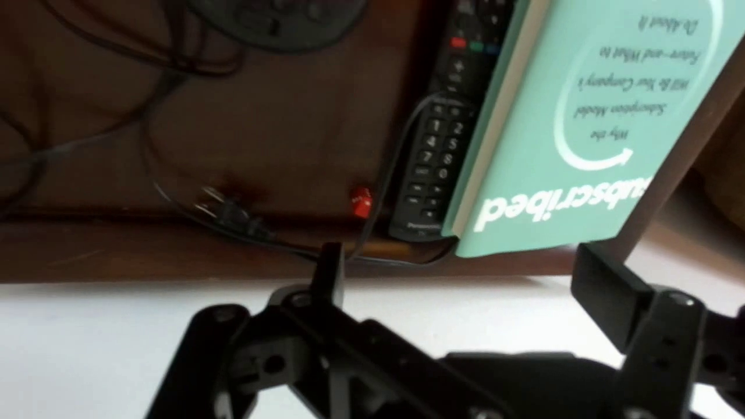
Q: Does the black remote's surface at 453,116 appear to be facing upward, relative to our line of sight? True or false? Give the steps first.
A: Normal (right, down, forward): x=0.17, y=0.58, z=-0.80
Result: False
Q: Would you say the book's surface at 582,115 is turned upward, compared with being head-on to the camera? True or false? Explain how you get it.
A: Normal (right, down, forward): x=0.33, y=0.57, z=-0.75
Result: False
